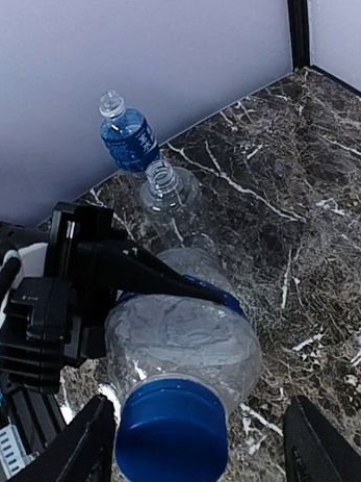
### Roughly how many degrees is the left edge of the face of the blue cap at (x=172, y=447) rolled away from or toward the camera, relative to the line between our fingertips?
3 deg toward the camera

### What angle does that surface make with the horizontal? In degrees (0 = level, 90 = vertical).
33 deg

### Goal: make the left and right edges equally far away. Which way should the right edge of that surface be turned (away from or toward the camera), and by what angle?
Turn it 2 deg away from the camera

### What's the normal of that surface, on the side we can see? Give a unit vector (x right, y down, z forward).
x=-0.01, y=-0.02, z=-1.00

